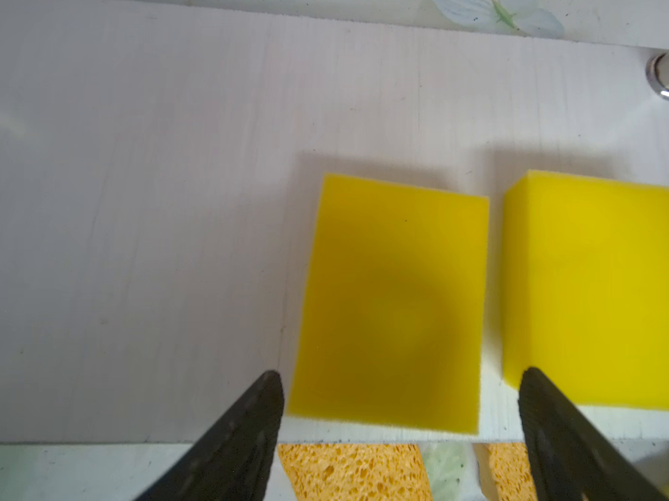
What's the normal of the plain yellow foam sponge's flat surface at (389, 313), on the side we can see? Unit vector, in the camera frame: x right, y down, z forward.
x=-0.11, y=-0.13, z=-0.99
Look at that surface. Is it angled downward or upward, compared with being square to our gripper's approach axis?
Up.
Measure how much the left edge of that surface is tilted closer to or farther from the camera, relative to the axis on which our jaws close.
5° closer.
